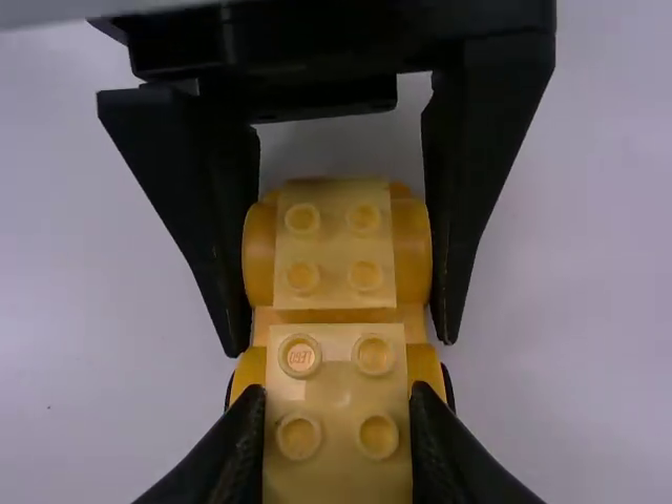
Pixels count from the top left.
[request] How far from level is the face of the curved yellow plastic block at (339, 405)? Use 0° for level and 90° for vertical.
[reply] 4 degrees
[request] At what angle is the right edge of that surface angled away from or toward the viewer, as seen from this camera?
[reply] 1 degree toward
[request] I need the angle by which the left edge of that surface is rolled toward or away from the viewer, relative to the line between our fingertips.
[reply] 1 degree away
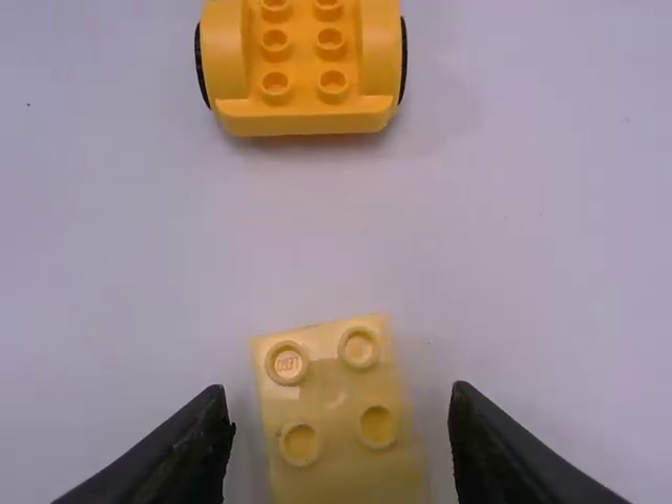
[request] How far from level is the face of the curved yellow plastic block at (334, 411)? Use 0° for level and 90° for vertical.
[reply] 5 degrees
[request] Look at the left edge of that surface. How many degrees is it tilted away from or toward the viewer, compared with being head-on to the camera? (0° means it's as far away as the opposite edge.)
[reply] 5 degrees toward
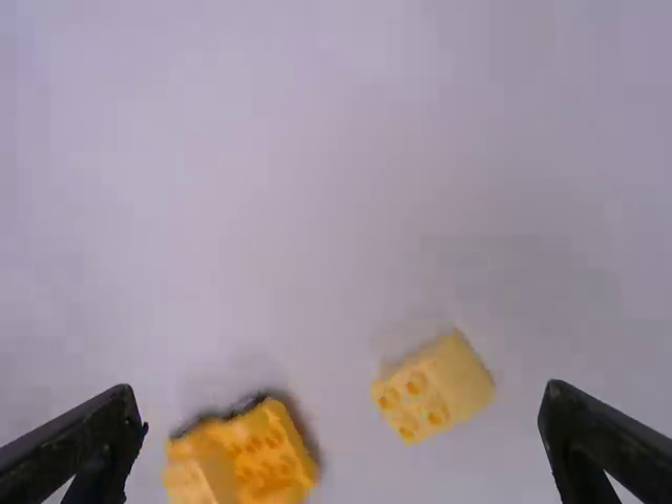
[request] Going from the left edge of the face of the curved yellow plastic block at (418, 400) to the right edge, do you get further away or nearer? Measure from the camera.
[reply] nearer
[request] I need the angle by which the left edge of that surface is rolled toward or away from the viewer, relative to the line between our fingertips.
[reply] 24 degrees away
